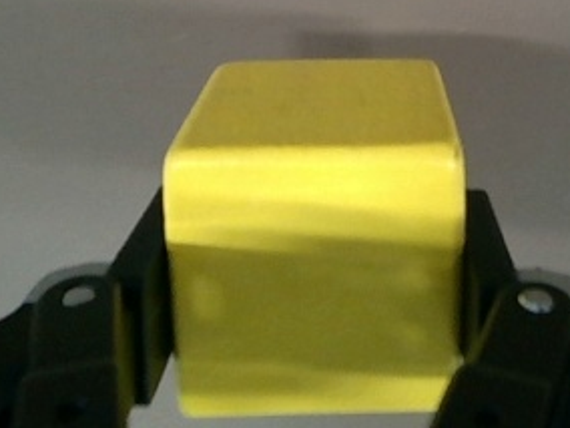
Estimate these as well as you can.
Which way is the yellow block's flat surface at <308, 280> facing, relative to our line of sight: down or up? down
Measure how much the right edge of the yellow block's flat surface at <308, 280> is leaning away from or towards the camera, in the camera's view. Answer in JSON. {"direction": "towards", "degrees": 4}
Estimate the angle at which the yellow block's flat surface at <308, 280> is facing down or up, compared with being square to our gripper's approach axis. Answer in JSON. {"direction": "down", "degrees": 1}
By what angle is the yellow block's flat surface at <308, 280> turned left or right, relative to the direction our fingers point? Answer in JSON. {"direction": "right", "degrees": 1}
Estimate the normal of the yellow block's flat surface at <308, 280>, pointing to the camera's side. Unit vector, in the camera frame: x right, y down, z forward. x=-0.09, y=0.44, z=-0.89
